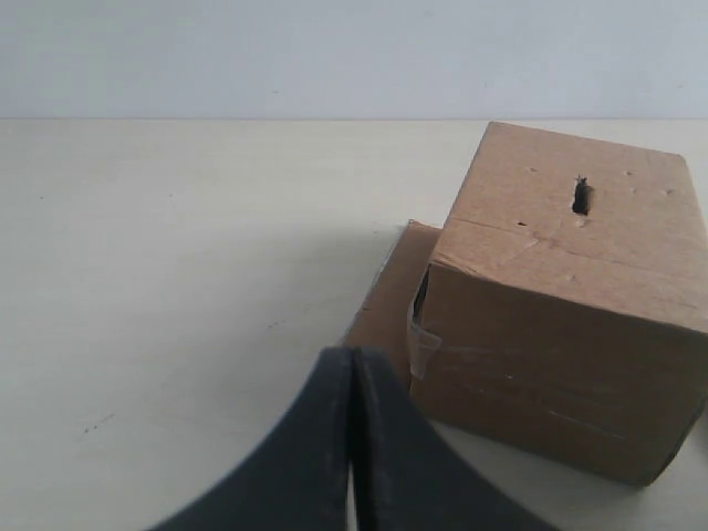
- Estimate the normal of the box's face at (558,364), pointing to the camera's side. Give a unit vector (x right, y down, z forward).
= (-0.31, 0.58, -0.75)
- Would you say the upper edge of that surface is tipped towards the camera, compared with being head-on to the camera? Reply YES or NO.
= YES
